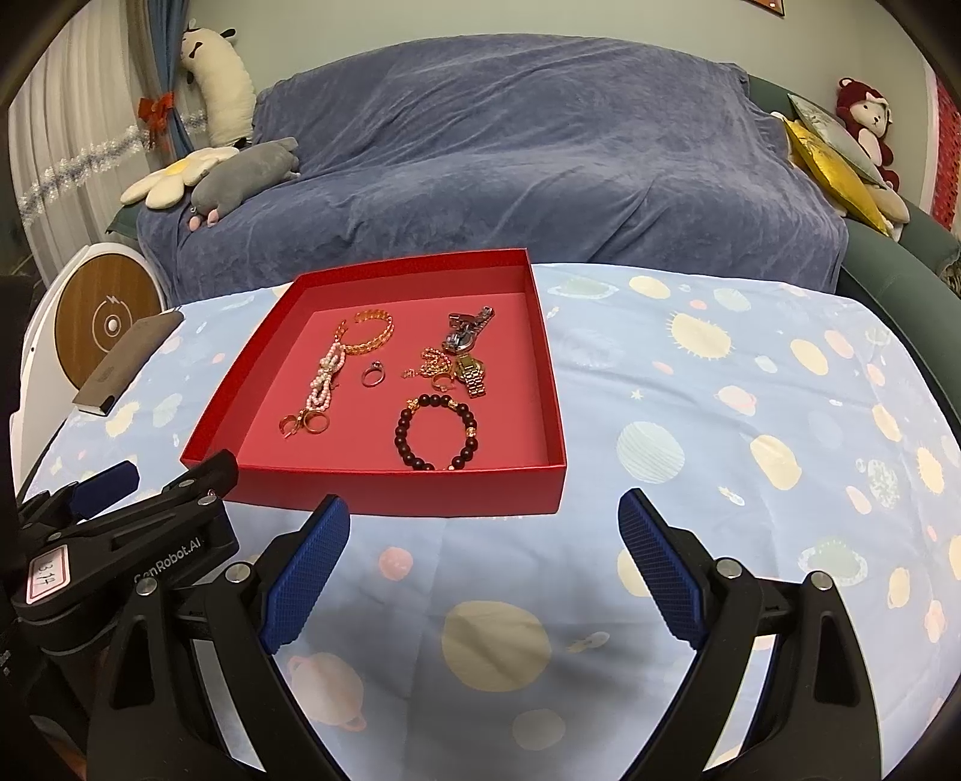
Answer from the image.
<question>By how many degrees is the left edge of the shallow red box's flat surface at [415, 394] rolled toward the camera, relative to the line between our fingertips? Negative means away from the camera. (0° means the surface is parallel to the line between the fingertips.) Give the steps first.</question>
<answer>Normal (right, down, forward): (-0.08, -0.70, -0.71)
Line between the fingertips: (1.00, 0.00, 0.00)
Result: -5</answer>
